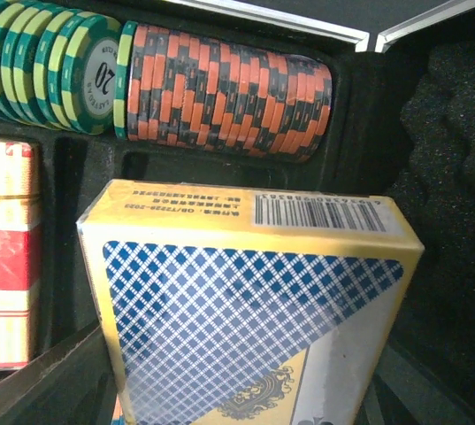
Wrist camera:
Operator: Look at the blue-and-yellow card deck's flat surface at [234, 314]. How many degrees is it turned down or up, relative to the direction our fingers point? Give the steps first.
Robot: Normal (right, down, forward): [-0.03, 0.47, -0.88]
Fingers: [0.00, -0.43, 0.90]
Result: 2° down
